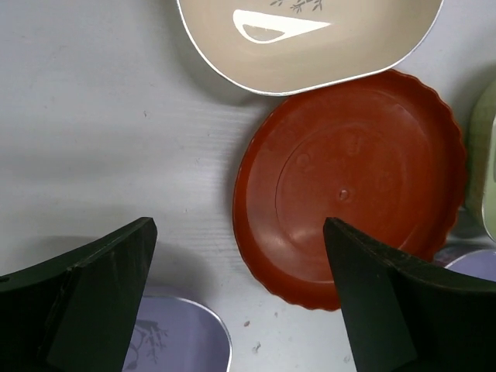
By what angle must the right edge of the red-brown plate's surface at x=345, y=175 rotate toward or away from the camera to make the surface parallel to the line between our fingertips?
turn it 10° toward the camera

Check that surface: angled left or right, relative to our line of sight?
right

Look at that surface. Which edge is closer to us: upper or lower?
upper

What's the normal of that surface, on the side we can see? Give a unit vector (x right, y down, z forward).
x=0.17, y=0.27, z=-0.95

